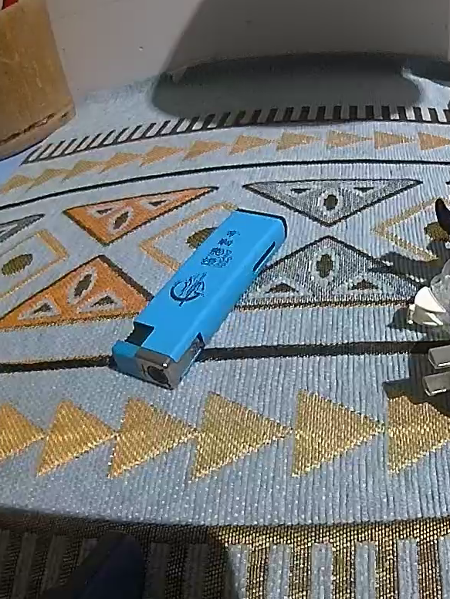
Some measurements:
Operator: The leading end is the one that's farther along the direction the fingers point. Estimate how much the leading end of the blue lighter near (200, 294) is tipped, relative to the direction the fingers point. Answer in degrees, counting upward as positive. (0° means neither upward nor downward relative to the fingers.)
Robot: 42
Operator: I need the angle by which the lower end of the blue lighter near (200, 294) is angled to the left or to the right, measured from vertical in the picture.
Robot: To the left by 38 deg.
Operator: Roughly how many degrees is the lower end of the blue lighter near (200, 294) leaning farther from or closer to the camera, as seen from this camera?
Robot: Closer to the camera by 36 deg.
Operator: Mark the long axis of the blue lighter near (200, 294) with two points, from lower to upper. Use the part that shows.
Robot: (135, 383) and (271, 209)
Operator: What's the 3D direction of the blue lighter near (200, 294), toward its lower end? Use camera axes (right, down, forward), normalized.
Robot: [-0.49, 0.66, -0.57]
